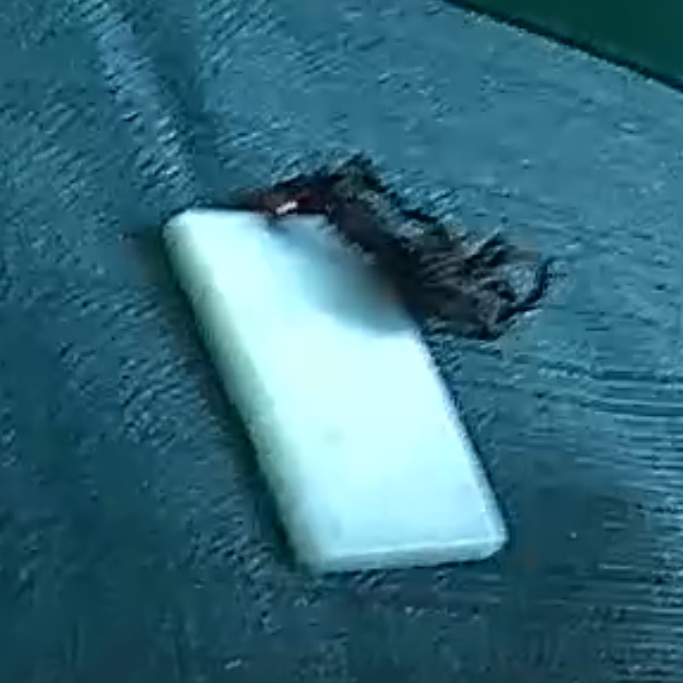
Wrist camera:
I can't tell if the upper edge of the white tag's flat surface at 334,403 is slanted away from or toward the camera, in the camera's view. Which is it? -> away
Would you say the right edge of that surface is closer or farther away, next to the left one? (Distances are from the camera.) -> farther away
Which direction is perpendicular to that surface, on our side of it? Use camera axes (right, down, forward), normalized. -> x=0.53, y=-0.58, z=-0.62
